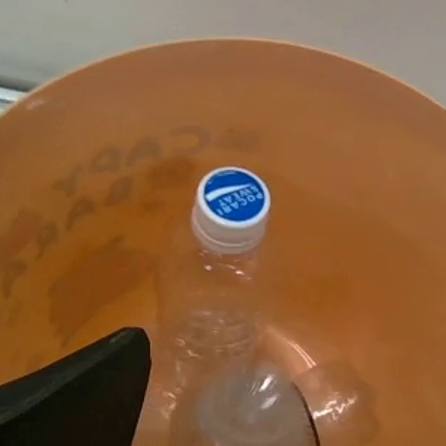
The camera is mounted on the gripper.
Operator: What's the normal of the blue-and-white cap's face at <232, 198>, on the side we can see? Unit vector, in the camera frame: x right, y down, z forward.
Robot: [0.12, -0.48, -0.87]
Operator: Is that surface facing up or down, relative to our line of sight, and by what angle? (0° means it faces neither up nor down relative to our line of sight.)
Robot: up by 31°
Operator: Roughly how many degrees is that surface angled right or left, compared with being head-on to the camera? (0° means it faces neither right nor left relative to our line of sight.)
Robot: right by 9°
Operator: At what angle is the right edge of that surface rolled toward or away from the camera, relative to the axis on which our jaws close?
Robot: away from the camera by 16°
